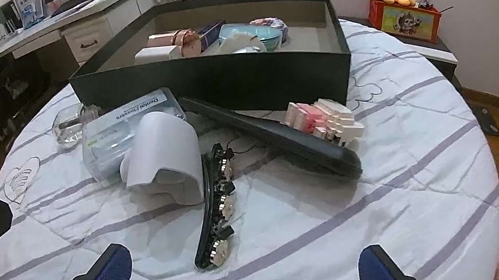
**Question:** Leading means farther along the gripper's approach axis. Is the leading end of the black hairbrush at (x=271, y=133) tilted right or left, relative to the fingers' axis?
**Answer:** left

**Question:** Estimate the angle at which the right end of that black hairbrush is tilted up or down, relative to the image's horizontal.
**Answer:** 21 degrees down

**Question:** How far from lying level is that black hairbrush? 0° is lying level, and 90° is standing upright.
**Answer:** 0 degrees

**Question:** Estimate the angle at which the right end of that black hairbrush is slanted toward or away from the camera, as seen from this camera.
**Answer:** 30 degrees toward

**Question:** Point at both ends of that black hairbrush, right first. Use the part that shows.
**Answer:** (x=363, y=169) and (x=178, y=100)

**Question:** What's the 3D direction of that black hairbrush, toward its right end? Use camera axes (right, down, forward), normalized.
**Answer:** (0.81, 0.32, -0.49)

